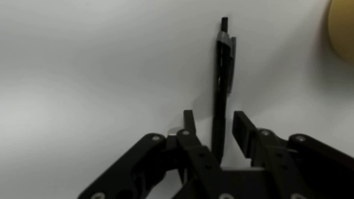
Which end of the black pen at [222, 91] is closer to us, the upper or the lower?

the upper end

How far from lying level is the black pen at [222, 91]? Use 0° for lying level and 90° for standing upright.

1 deg

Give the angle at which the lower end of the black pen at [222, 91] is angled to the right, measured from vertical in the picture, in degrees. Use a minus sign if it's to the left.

-5

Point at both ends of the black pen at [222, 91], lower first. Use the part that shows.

[215, 162] and [228, 17]

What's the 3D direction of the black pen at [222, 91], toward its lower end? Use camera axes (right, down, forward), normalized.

x=0.00, y=0.93, z=0.37

